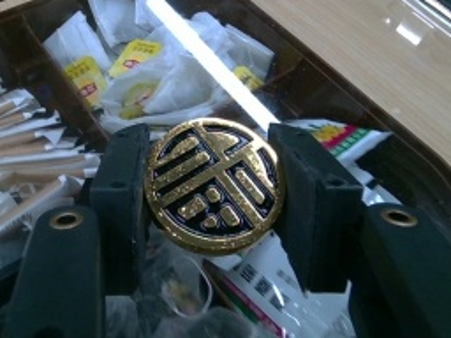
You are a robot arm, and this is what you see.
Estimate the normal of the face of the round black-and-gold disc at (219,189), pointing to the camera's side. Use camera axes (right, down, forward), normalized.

x=0.07, y=-0.41, z=-0.91

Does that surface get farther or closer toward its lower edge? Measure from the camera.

Closer.

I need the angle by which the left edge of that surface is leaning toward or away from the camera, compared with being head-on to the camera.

3° toward.

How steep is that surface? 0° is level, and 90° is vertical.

7°.

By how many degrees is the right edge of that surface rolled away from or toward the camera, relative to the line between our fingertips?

3° toward.

